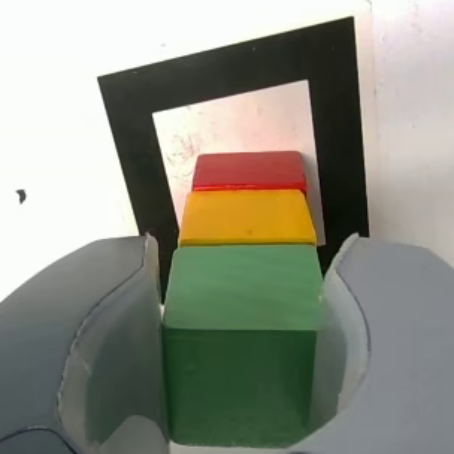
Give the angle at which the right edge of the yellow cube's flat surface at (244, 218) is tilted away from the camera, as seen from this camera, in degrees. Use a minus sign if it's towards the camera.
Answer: -3
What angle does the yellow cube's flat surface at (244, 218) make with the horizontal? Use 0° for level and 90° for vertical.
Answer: 88°
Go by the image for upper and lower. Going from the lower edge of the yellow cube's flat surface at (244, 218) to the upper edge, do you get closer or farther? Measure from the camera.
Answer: farther
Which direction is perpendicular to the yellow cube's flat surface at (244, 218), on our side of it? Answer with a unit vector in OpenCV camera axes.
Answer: x=-0.03, y=-0.93, z=-0.37
